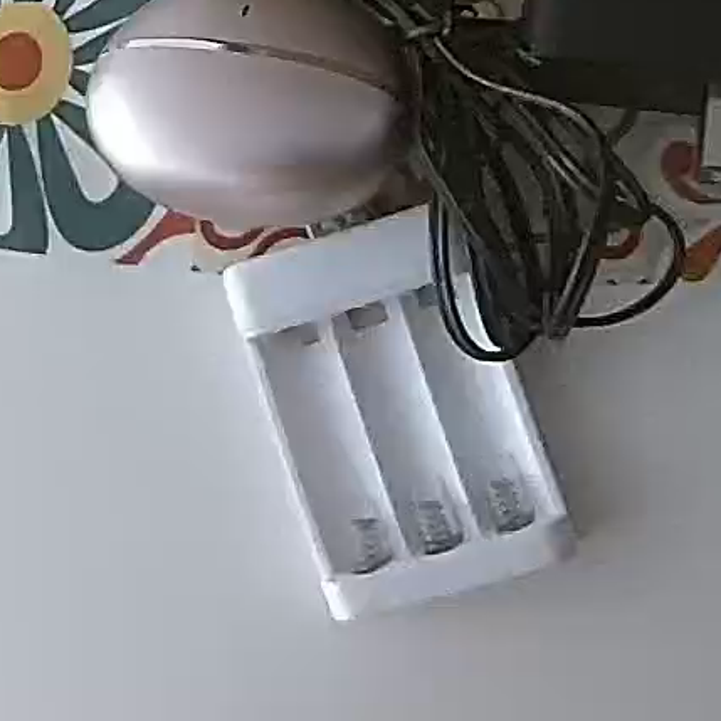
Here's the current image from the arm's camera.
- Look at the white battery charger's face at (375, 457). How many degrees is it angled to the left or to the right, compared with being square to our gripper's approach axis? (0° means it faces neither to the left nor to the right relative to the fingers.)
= 11 degrees left
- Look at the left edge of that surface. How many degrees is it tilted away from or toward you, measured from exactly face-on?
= 7 degrees away
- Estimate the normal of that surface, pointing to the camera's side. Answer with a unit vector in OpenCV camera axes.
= (-0.13, -0.02, -0.99)
